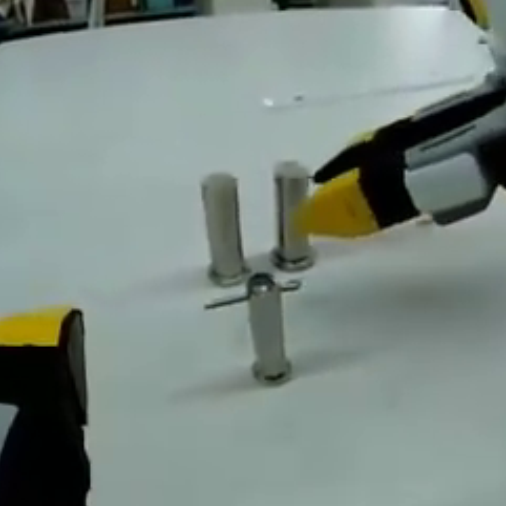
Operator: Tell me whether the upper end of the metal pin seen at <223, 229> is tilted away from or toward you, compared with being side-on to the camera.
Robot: Toward me.
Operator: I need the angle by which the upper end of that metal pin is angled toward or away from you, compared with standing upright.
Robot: Away from me by 1 deg.
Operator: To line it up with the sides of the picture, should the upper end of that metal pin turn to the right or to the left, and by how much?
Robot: Turn it to the right by 6 deg.
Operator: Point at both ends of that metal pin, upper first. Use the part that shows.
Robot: <217, 173> and <229, 286>
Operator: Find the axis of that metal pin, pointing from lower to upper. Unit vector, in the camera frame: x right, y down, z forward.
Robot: (-0.05, -0.78, -0.63)
